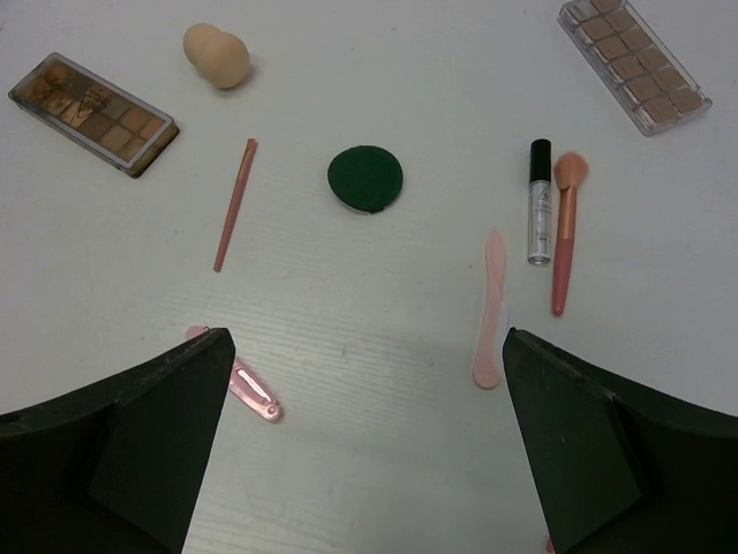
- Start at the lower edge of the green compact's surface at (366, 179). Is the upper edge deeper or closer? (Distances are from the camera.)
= Deeper
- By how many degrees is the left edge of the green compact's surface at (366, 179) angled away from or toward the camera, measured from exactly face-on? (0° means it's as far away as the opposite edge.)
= 0 deg
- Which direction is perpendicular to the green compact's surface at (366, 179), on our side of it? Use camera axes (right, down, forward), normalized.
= (0.00, -0.32, -0.95)
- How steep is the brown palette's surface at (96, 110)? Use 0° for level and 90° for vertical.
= 1 deg
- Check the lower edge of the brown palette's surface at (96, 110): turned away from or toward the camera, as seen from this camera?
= Toward
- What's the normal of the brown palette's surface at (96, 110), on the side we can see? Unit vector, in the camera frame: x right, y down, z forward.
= (-0.01, -0.31, -0.95)
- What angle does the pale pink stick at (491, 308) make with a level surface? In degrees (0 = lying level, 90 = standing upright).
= 0 deg
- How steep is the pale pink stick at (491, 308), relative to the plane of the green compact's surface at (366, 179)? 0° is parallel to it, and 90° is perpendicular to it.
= 1 deg
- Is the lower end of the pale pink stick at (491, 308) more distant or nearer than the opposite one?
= Nearer
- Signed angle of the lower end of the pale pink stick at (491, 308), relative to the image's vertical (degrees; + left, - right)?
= 6
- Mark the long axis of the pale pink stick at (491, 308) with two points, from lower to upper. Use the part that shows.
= (483, 389) and (499, 228)
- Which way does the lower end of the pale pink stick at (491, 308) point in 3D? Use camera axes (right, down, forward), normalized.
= (-0.18, 0.93, -0.33)
